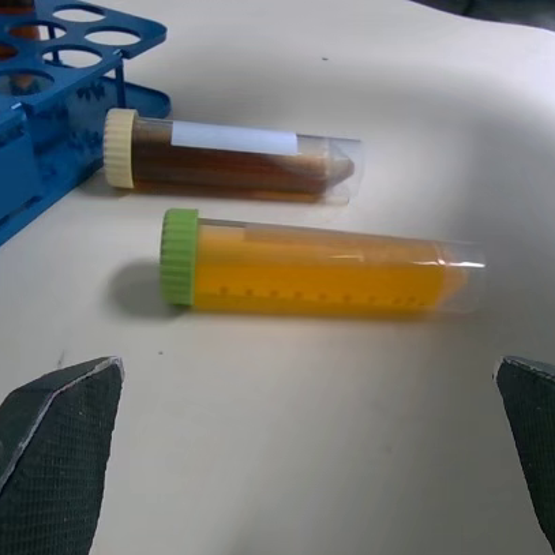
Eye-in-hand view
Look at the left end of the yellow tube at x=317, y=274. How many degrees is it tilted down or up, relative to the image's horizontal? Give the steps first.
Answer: Ends: left x=160, y=268; right x=482, y=280
Result: 2 degrees up
